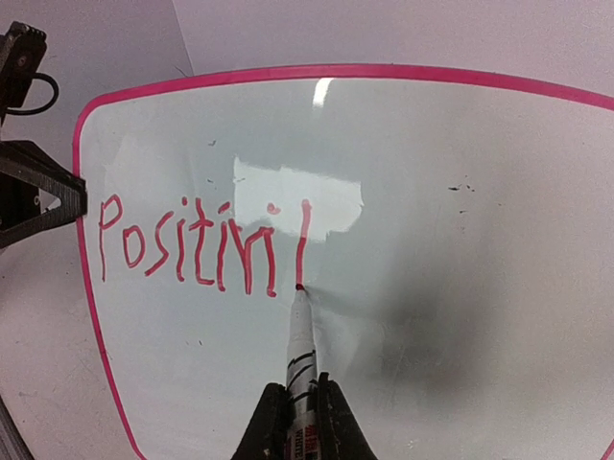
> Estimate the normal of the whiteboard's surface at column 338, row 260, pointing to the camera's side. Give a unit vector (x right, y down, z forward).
(-0.23, 0.19, -0.95)
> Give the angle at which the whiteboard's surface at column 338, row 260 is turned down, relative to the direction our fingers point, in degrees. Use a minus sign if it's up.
-15
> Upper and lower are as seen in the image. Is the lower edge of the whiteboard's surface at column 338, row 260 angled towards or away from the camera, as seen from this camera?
away
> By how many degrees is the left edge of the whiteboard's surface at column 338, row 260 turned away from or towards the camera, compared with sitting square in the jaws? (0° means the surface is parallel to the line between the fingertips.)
away by 15°
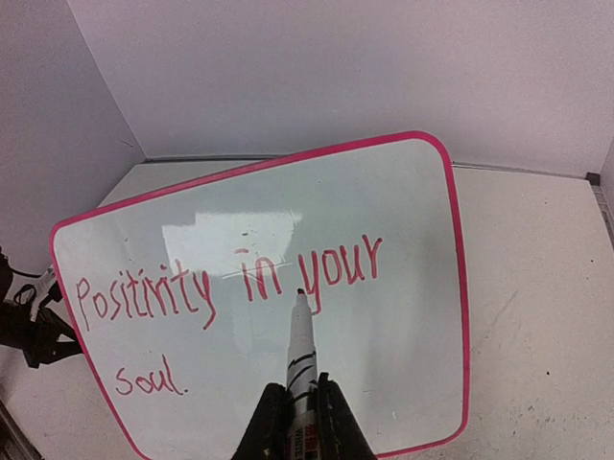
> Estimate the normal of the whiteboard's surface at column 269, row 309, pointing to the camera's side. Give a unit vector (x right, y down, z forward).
(-0.06, 0.15, -0.99)
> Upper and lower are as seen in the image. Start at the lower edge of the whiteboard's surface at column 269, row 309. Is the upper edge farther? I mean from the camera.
no
